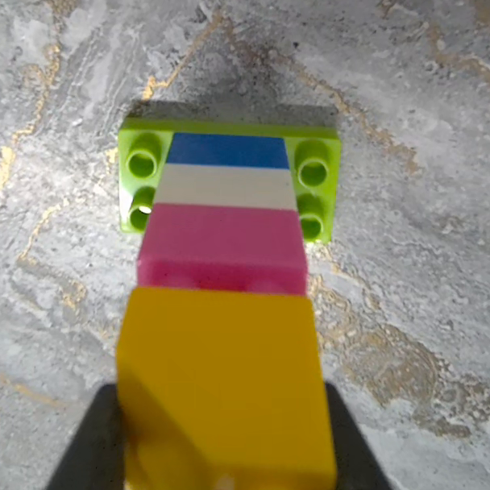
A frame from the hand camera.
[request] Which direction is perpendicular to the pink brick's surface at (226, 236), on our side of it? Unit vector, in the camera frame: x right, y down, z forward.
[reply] [0.09, -0.84, -0.54]
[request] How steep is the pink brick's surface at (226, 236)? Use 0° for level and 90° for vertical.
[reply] 89°.
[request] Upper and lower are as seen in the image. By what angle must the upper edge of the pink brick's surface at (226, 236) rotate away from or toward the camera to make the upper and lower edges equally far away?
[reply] Turn it toward the camera by 58°.
